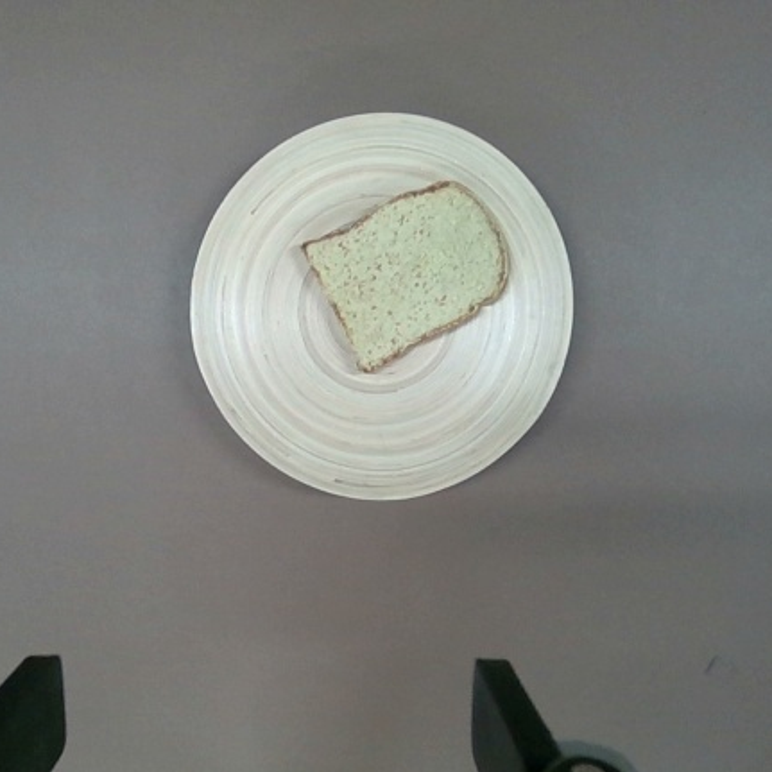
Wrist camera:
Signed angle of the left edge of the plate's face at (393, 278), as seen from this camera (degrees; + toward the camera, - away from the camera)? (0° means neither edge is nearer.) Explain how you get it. Normal (right, down, forward): x=-0.01, y=0.13, z=-0.99
Result: 0
